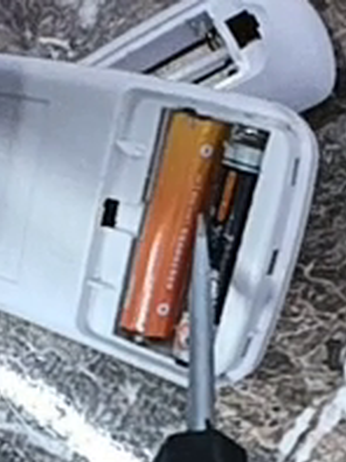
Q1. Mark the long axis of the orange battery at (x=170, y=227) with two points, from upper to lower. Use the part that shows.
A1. (x=198, y=115) and (x=143, y=339)

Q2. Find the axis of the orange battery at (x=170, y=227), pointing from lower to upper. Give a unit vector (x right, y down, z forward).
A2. [0.23, -0.97, -0.13]

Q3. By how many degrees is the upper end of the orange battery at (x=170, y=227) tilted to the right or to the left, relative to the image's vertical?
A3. 14 degrees right.

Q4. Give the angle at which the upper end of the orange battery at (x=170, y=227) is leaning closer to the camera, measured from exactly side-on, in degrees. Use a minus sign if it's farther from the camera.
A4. 7

